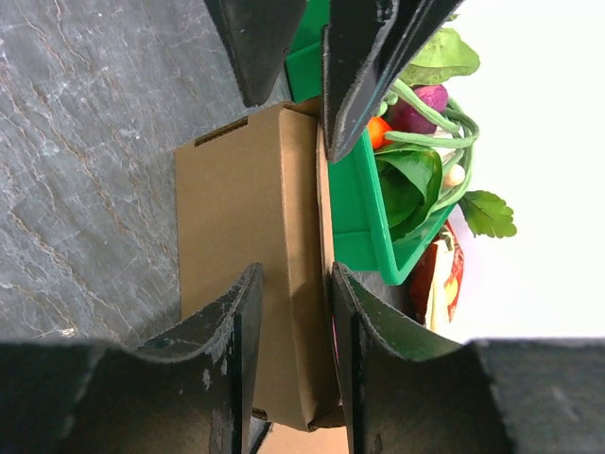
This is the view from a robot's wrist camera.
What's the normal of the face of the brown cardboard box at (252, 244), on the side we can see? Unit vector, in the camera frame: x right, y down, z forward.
[-0.63, 0.02, -0.78]

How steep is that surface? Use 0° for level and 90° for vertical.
83 degrees

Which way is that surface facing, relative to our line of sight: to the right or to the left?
Left

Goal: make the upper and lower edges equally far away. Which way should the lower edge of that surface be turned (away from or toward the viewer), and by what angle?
Turn it 5 degrees toward the viewer

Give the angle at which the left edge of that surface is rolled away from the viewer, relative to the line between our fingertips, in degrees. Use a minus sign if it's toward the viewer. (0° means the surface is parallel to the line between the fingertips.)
40

